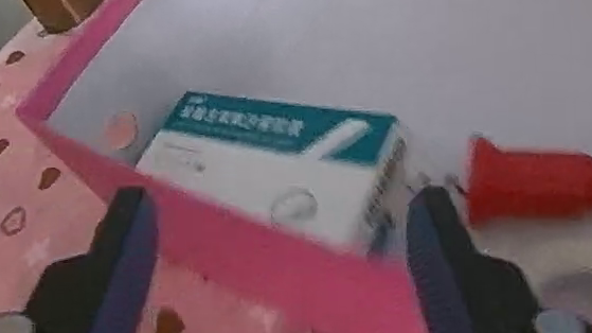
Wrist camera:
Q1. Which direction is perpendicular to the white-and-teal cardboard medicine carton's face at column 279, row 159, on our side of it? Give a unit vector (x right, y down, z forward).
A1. x=-0.41, y=-0.53, z=-0.74

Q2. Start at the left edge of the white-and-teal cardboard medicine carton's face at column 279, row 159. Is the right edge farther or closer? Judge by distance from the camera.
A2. Closer.

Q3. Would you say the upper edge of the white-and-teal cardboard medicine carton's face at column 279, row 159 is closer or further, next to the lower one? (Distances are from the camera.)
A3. Further.

